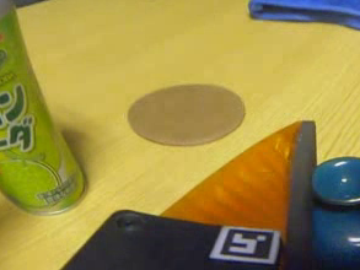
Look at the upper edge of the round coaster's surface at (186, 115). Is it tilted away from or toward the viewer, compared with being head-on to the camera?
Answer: Away from the viewer
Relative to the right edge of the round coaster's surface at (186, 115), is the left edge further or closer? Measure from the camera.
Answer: Further
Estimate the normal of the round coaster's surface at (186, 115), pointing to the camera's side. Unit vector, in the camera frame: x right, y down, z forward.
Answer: (-0.15, -0.79, -0.60)
